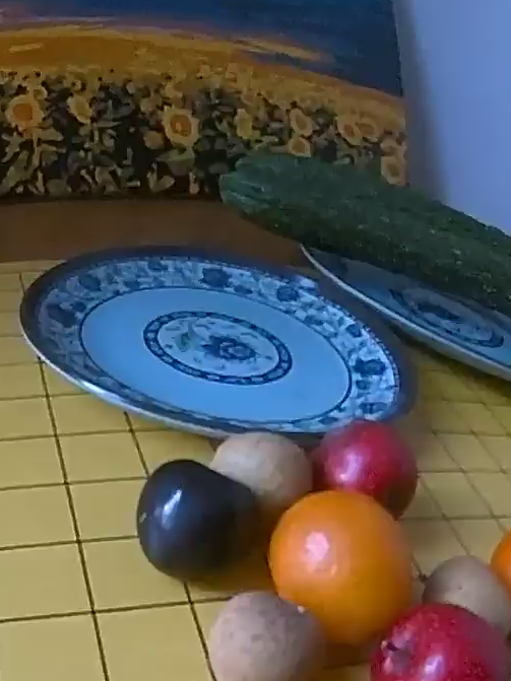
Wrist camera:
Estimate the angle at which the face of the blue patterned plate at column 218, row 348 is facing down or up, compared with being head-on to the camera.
61 degrees up.
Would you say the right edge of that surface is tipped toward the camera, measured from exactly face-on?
No.
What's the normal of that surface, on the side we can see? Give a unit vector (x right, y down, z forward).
(0.21, -0.87, -0.45)
